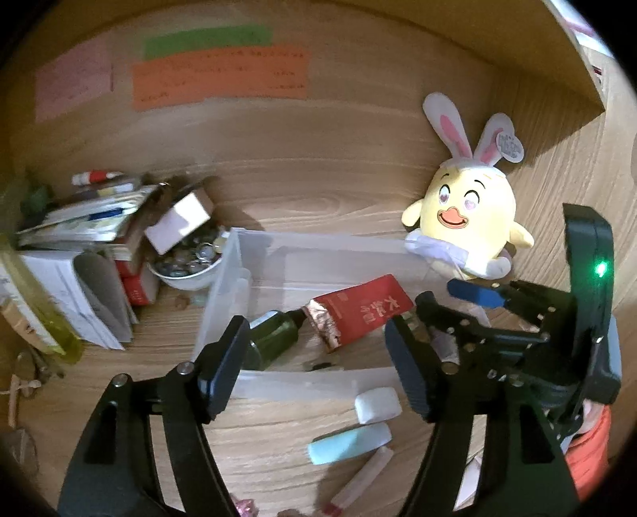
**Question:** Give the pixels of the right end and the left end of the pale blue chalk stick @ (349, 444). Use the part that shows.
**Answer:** (389, 429) and (308, 455)

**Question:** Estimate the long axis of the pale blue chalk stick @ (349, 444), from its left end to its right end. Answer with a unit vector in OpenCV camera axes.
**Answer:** x=0.96, y=-0.14, z=0.26

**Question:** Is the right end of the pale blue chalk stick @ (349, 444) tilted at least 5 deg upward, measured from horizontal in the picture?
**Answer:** Yes

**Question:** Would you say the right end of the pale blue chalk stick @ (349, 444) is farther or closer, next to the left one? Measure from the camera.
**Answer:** Farther

